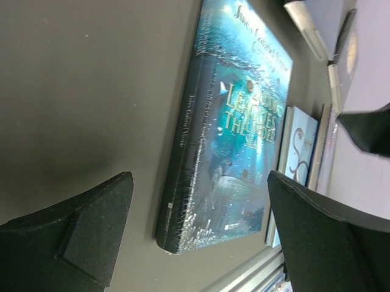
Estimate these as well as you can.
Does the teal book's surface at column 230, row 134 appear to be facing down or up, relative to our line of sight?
down
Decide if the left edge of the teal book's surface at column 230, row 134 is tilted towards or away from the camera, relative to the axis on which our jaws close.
towards
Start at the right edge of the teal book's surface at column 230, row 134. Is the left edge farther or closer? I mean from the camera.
closer
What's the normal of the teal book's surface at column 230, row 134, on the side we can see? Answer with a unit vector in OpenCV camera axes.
[0.73, 0.12, -0.67]
